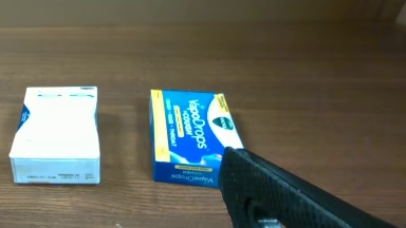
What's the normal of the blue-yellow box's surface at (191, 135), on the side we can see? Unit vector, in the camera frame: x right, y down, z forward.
[0.14, -0.76, -0.63]
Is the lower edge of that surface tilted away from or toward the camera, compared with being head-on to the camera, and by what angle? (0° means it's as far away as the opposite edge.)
47° toward
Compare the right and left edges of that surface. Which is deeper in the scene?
right
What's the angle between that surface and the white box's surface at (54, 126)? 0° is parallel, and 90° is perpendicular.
2°
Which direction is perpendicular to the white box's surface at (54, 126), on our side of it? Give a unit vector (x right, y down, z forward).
[0.16, -0.78, -0.61]
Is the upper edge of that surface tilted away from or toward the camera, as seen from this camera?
away
